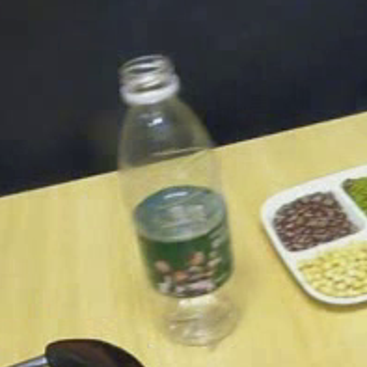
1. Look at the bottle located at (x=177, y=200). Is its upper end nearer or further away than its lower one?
nearer
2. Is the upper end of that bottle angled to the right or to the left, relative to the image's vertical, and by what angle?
12° to the left
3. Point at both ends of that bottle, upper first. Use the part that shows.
(x=143, y=56) and (x=205, y=344)
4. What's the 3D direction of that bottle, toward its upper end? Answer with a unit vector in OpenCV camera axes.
(-0.17, -0.91, -0.37)
